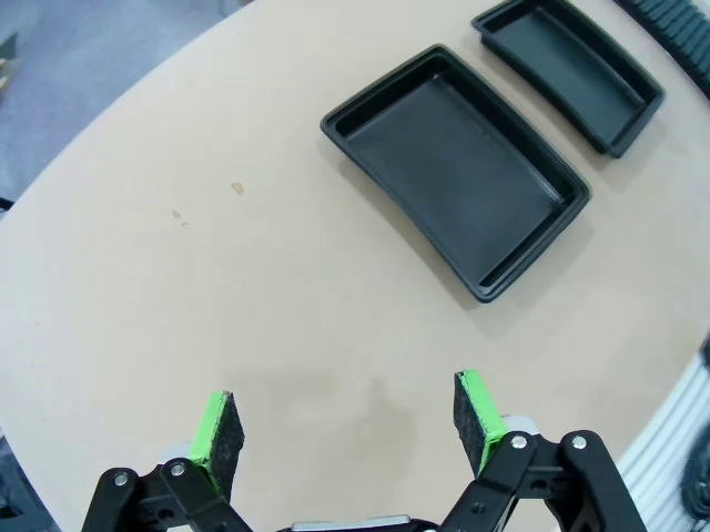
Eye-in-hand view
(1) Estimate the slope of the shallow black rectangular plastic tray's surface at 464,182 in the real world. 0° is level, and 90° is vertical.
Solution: 1 degree
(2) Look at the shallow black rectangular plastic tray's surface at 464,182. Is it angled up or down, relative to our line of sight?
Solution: up
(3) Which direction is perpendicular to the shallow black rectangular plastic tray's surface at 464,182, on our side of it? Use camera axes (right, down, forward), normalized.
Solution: [-0.01, -0.19, -0.98]
